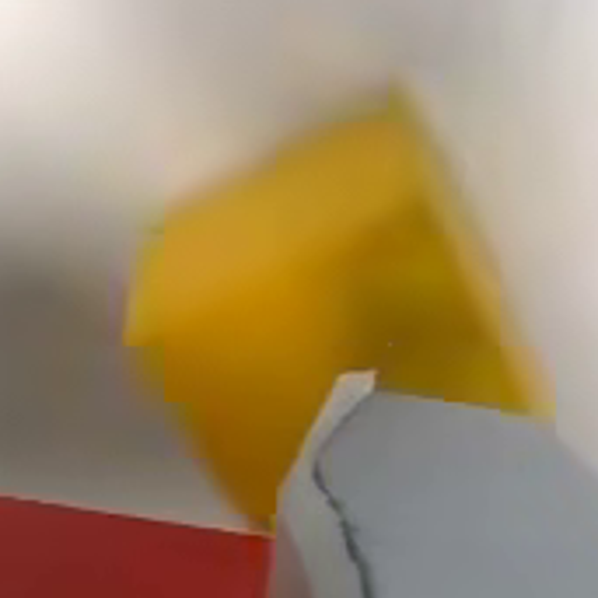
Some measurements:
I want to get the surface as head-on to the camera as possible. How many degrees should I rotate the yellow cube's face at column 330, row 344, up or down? turn it 25° up
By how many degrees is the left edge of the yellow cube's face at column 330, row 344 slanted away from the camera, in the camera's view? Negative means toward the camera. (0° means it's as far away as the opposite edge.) -2
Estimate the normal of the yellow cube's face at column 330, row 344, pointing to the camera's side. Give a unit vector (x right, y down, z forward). (0.01, 0.39, -0.92)
